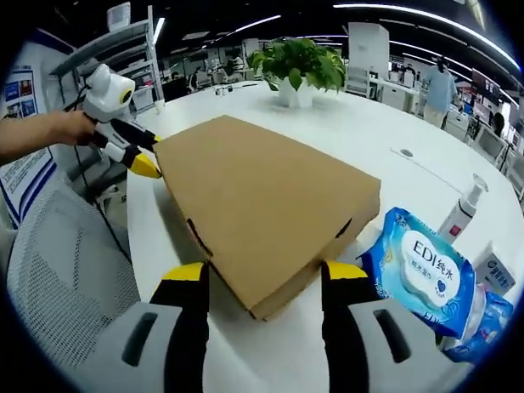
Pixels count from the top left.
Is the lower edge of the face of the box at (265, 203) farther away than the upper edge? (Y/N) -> N
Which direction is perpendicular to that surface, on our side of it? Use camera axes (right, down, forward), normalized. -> (-0.09, -0.73, -0.68)
